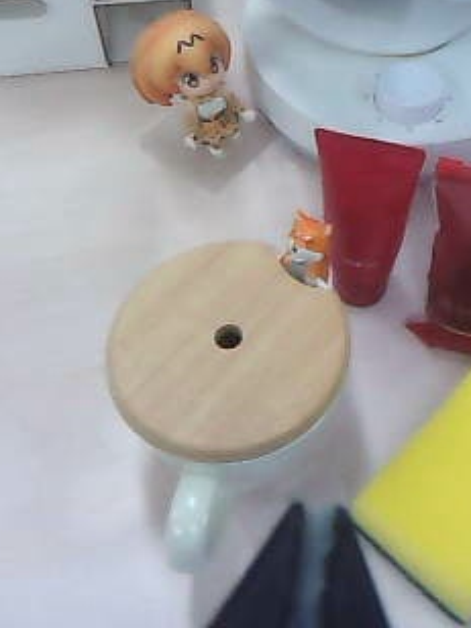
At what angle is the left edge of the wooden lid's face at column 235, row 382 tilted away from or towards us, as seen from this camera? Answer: away by 4 degrees
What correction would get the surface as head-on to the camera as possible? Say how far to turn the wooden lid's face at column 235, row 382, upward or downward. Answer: turn it down by 25 degrees
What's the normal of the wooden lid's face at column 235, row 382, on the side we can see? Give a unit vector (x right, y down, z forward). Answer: (-0.06, -0.49, -0.87)
